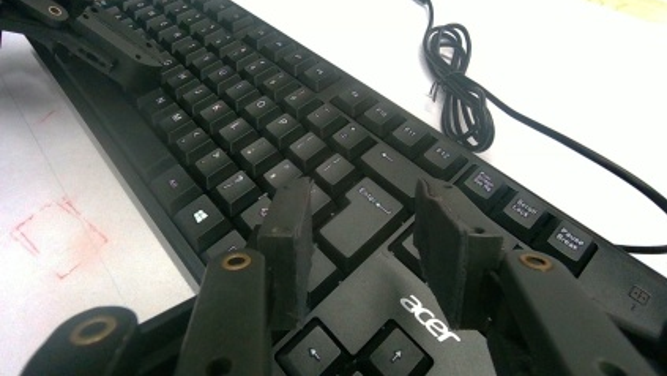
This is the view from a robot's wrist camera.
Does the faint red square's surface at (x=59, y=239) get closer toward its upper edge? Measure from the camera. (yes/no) no
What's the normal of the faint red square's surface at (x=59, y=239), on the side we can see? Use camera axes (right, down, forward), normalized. [-0.02, -0.58, -0.82]
